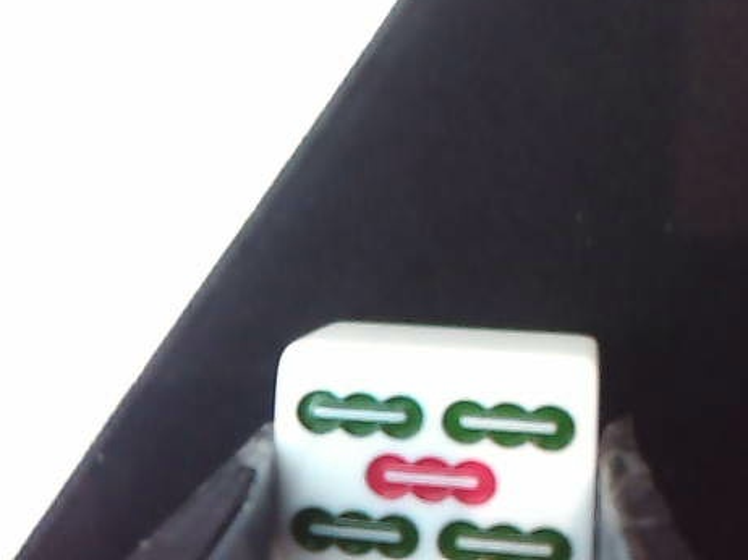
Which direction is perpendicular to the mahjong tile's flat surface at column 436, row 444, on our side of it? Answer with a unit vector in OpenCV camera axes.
(-0.23, 0.13, -0.96)
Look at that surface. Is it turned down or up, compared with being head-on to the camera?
Down.
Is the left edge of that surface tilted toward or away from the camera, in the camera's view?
Away.
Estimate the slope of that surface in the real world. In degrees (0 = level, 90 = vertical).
3°.
